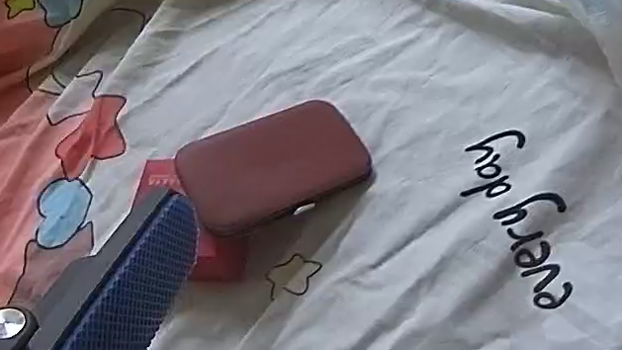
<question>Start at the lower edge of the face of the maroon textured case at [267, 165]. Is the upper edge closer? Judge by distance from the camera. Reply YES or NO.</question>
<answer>NO</answer>
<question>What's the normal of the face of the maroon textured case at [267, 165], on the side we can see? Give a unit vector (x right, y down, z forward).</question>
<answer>x=0.12, y=-0.57, z=-0.81</answer>
